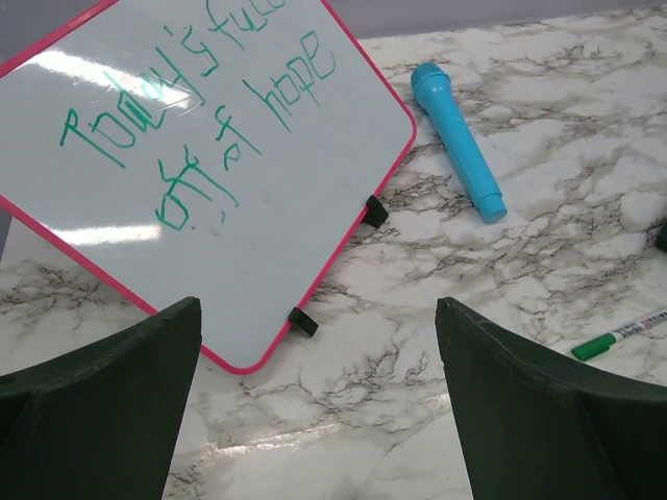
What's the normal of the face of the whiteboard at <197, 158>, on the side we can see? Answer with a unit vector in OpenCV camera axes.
(0.55, -0.10, -0.83)
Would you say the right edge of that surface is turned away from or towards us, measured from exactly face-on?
away from us
